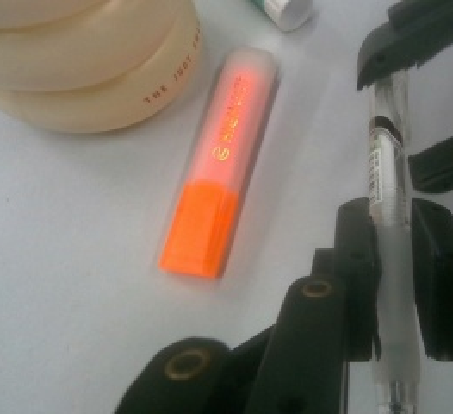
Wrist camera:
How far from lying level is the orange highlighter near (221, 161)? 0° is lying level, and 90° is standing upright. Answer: 1 degree
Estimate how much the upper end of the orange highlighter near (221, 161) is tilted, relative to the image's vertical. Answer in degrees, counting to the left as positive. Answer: -16
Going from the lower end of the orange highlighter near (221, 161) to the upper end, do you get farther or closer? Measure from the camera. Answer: farther
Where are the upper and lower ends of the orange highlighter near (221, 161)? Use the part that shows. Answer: (255, 47) and (189, 274)
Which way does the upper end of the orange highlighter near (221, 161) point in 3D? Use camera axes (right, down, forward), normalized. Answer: x=0.24, y=-0.94, z=0.23
